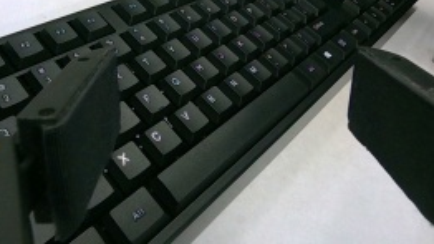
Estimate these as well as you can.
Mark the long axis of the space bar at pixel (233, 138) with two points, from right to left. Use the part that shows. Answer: (300, 78) and (161, 201)
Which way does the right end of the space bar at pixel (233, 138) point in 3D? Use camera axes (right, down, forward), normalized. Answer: x=0.64, y=-0.50, z=0.58
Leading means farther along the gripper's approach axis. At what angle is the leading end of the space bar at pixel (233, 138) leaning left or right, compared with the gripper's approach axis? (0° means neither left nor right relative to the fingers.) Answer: 42° right.
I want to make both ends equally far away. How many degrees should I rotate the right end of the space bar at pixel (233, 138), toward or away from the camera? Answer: Turn it 39° toward the camera.
